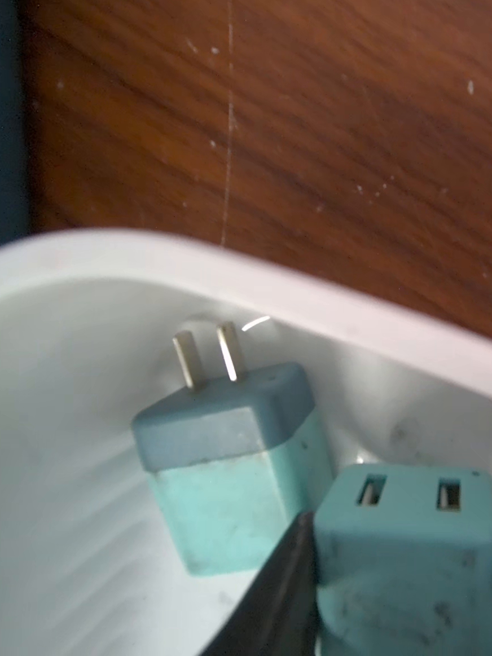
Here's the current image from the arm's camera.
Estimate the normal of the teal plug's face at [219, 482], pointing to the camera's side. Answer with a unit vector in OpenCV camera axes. x=-0.42, y=0.19, z=-0.89
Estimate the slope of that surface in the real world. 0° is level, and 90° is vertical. 1 degree
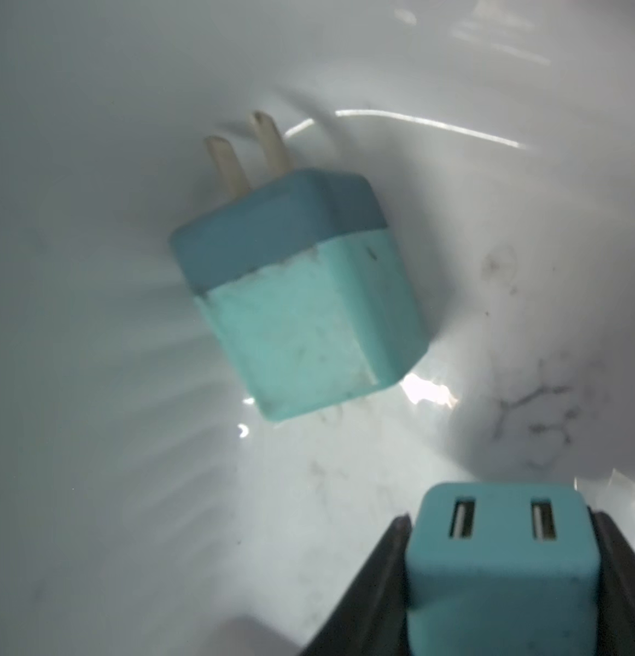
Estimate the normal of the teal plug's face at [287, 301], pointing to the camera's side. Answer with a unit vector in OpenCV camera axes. x=-0.41, y=0.33, z=-0.85
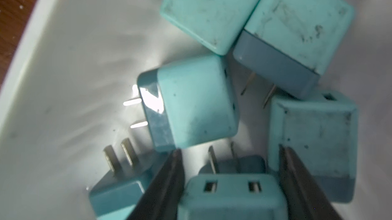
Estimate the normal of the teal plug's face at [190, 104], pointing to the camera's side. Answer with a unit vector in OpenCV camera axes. x=-0.23, y=0.32, z=-0.92
